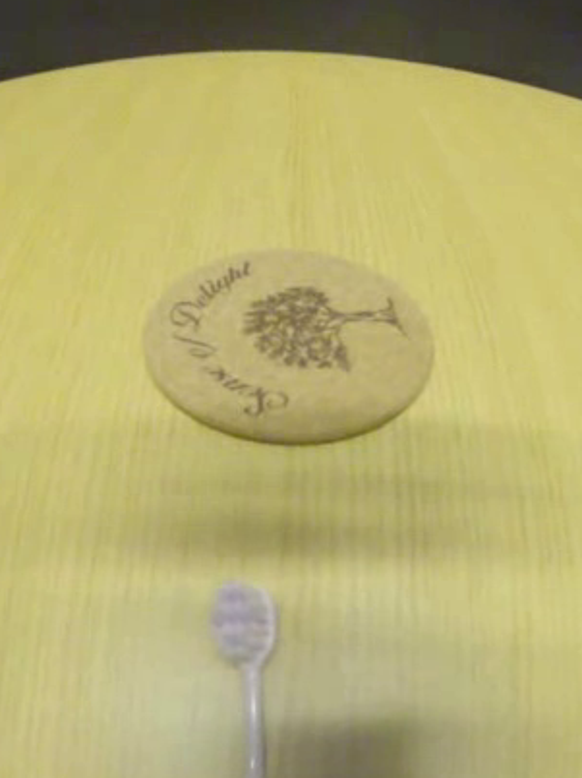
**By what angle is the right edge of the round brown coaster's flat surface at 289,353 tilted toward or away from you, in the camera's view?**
away from me by 5°

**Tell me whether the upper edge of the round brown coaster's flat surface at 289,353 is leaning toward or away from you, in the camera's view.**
away from me

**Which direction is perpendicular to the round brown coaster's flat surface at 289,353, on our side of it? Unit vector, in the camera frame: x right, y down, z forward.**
(0.06, -0.60, -0.80)

